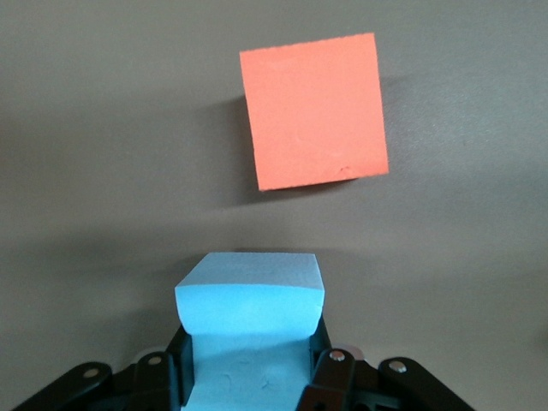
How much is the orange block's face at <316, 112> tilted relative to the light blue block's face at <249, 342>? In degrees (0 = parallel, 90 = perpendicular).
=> 2 deg
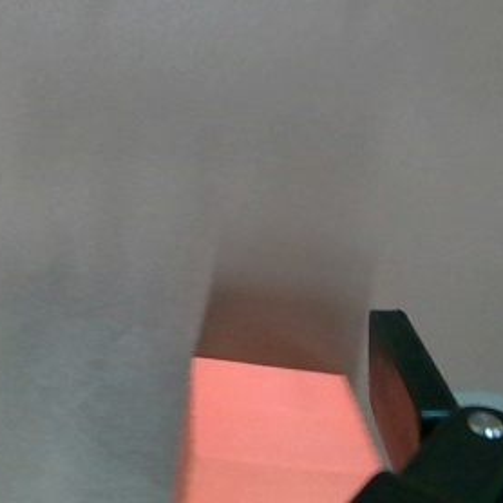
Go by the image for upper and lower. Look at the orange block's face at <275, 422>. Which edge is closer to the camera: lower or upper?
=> the lower edge
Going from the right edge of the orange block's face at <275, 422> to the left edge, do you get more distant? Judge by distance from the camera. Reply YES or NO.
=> NO
